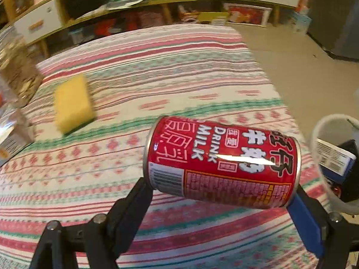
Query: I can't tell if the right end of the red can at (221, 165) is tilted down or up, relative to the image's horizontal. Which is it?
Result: Down.
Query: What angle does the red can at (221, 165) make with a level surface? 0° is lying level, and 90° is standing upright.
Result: 3 degrees.
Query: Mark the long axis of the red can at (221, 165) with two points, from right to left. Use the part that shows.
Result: (299, 174) and (144, 151)
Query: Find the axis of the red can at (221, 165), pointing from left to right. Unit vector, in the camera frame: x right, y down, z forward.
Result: x=0.96, y=0.15, z=-0.22
